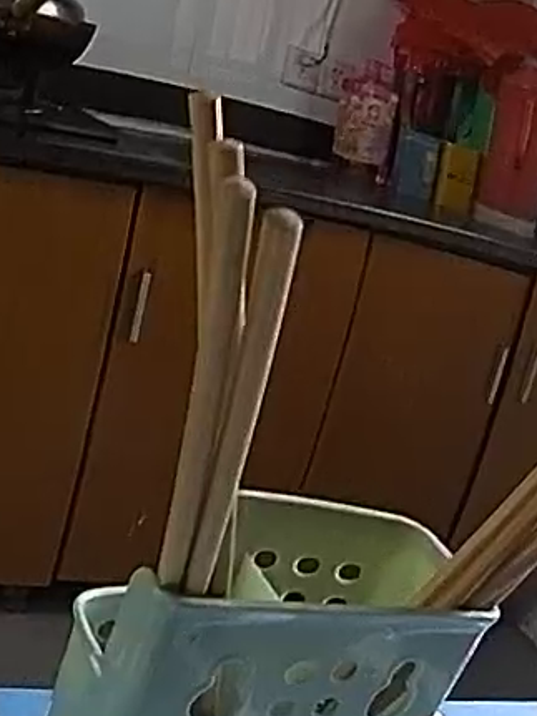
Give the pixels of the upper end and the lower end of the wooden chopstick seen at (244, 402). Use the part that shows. (280, 208) and (197, 595)
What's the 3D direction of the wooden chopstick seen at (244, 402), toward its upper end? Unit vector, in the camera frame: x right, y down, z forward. (0.17, -0.72, -0.67)
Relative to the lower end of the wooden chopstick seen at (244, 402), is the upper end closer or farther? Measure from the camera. Closer.
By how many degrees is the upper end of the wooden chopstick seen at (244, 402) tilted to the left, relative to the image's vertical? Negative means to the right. -12
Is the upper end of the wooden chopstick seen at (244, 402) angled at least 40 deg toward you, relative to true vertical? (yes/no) No.
